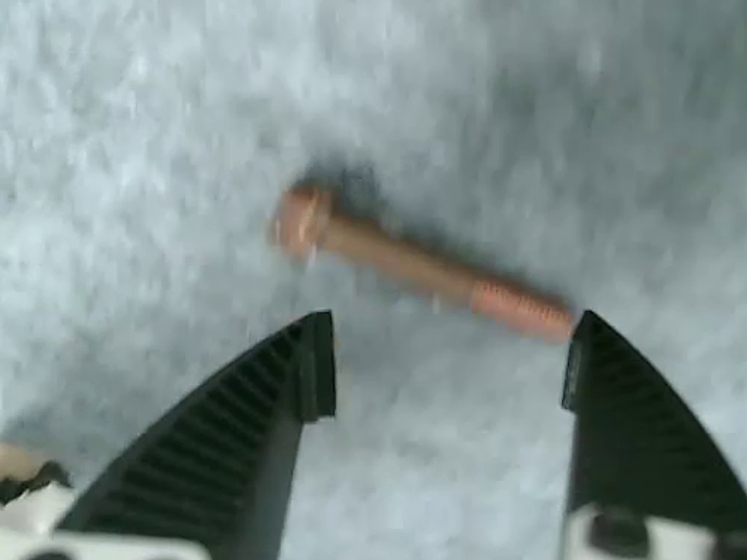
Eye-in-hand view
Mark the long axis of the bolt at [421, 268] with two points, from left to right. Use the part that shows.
[276, 207] and [573, 332]
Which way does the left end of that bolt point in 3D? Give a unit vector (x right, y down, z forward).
[-0.91, -0.38, -0.15]
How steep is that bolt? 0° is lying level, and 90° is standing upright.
0°
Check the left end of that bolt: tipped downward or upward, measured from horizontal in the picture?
Upward
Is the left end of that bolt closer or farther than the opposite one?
Closer
